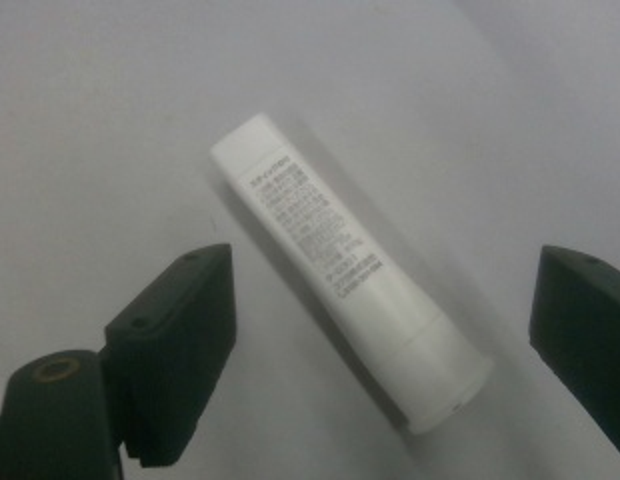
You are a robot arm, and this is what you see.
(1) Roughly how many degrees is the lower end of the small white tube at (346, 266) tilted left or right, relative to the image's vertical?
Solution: 38 degrees right.
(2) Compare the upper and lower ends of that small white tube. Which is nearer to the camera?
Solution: The lower end.
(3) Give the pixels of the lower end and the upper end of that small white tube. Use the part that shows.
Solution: (457, 409) and (238, 129)
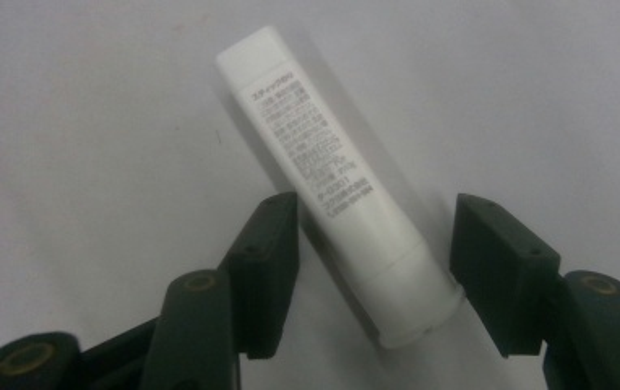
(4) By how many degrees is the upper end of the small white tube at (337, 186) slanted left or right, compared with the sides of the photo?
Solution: 34 degrees left.
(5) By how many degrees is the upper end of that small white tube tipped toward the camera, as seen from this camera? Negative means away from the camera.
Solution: -8
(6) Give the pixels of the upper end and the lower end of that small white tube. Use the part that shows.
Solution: (239, 41) and (433, 328)
